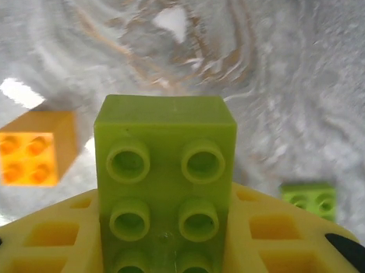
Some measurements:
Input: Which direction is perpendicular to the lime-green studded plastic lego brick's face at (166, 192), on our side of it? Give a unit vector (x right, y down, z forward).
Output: x=0.08, y=0.39, z=-0.92
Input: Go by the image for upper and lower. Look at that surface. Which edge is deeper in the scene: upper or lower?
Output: lower
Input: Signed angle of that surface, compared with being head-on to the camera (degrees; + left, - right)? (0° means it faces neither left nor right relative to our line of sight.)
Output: -2
